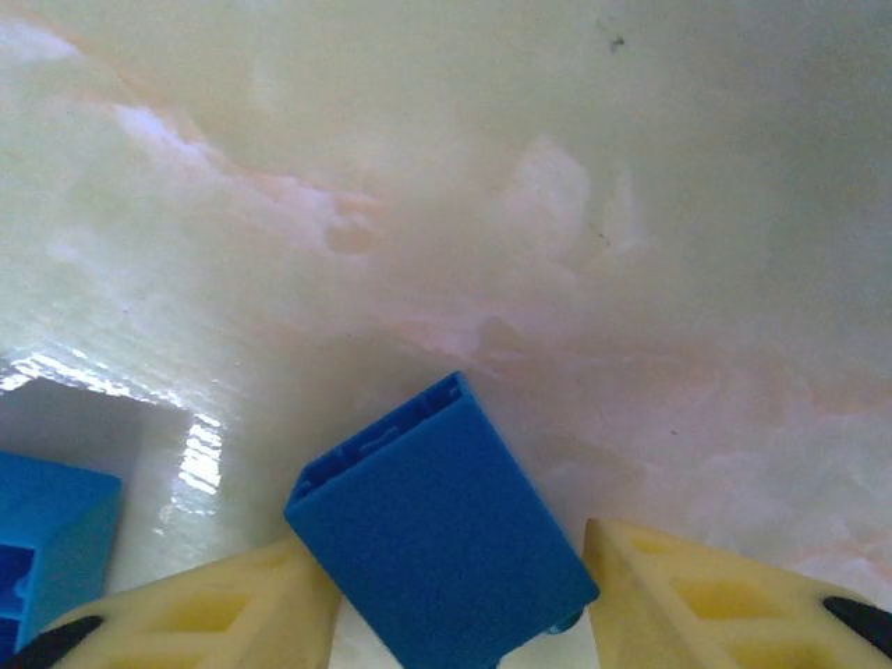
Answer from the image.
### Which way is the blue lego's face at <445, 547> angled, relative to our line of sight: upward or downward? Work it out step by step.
Normal (right, down, forward): [0.09, 0.17, -0.98]
Result: down

